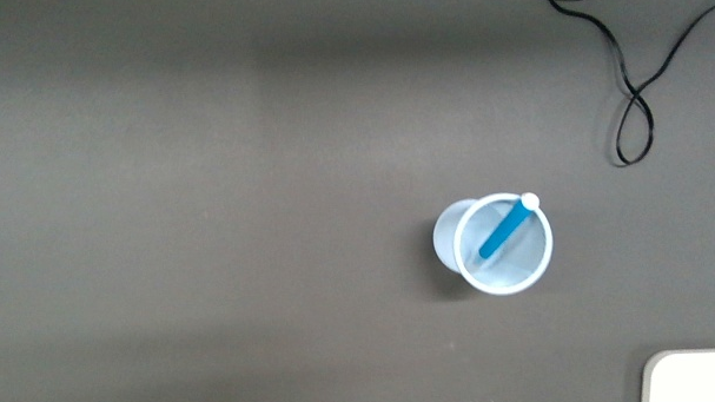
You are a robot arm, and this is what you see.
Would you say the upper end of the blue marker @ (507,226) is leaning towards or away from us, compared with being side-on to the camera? Towards
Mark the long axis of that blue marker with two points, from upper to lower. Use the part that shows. (536,195) and (480,256)
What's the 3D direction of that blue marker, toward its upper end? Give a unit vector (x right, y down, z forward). x=0.20, y=-0.58, z=-0.79
